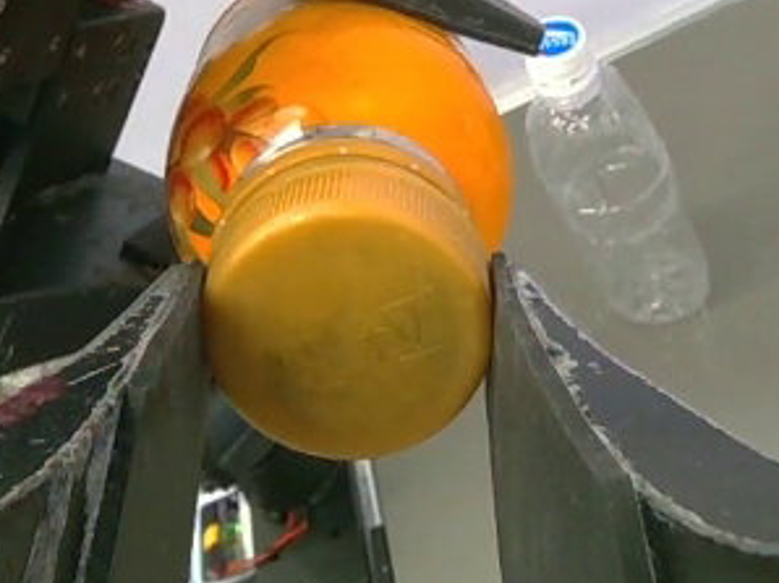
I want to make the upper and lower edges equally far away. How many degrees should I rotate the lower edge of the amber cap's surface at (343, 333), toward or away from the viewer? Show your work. Normal (right, down, forward): x=0.01, y=0.50, z=-0.87
Result: turn it toward the viewer by 32°
